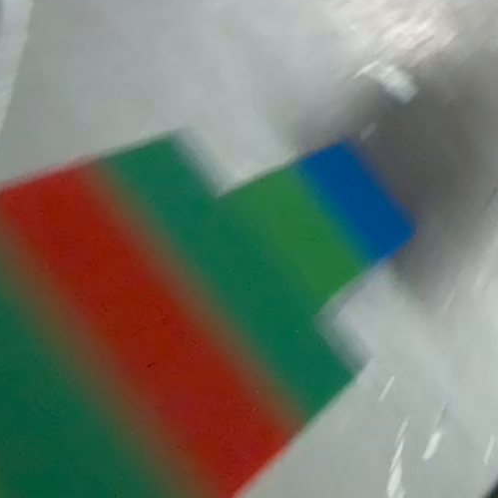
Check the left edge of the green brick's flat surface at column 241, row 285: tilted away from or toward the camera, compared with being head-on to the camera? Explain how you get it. Normal (right, down, forward): x=0.59, y=-0.48, z=-0.66
Result: toward
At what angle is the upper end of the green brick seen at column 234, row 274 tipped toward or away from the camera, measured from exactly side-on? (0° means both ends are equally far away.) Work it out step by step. Ends: upper column 124, row 148; lower column 338, row 394
Axis, lower to upper (right, down, forward): x=-0.63, y=-0.77, z=0.00
Result: 0 degrees
